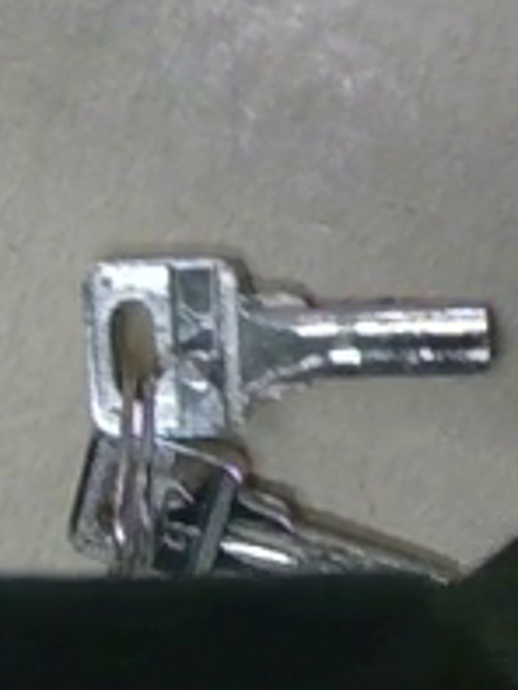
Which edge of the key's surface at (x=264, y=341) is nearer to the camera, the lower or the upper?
the upper edge

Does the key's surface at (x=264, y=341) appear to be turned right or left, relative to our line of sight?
left

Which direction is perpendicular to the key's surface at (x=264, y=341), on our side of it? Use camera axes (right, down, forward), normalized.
(-0.32, 0.39, -0.86)

